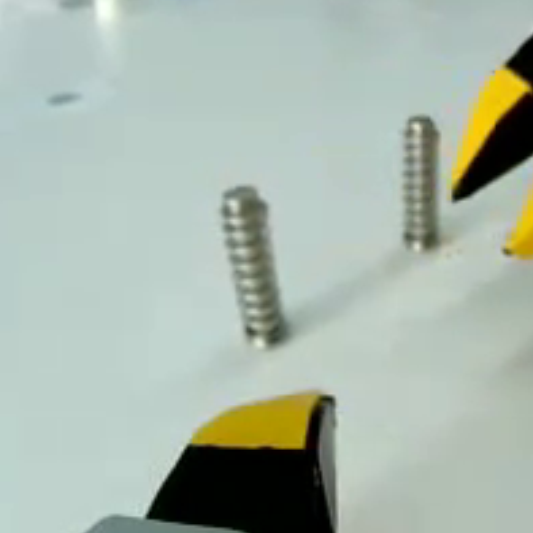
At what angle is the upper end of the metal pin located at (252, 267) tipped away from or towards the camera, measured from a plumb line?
1 degree towards
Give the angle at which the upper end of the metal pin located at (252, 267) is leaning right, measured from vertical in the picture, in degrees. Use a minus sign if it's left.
-10
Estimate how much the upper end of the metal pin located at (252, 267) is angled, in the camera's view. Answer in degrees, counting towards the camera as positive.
36
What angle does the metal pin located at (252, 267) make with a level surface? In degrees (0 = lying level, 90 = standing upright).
89 degrees
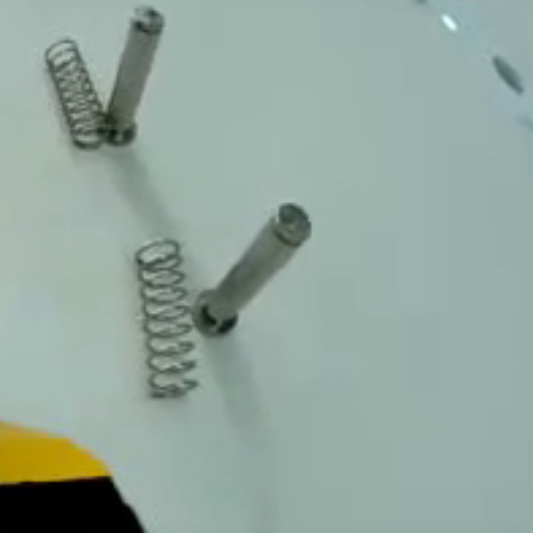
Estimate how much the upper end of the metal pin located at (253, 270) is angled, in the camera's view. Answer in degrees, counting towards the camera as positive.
52
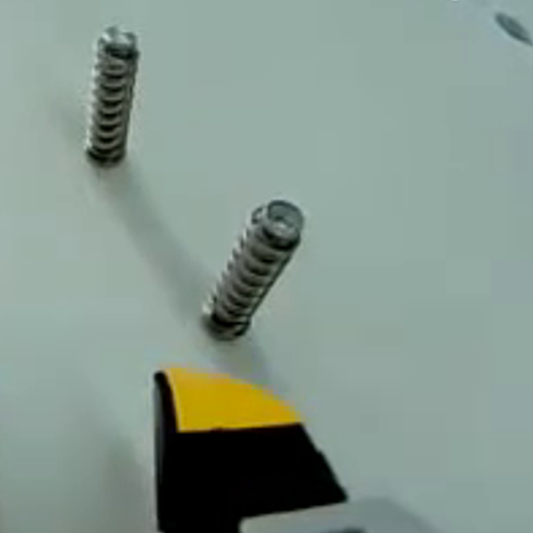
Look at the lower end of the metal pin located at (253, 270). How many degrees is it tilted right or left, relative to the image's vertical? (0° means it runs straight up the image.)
29 degrees left
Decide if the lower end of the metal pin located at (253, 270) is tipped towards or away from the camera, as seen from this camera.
Away
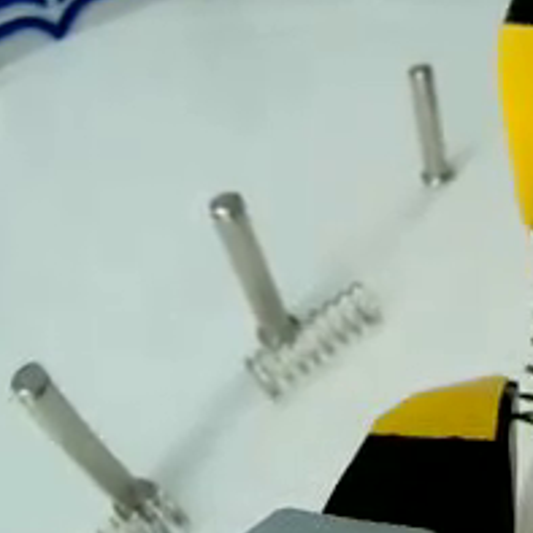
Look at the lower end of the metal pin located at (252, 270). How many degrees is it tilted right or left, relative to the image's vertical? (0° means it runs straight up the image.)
24 degrees right
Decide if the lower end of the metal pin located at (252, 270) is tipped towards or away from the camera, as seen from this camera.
Away
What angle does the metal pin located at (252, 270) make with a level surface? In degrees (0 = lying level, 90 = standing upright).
89 degrees
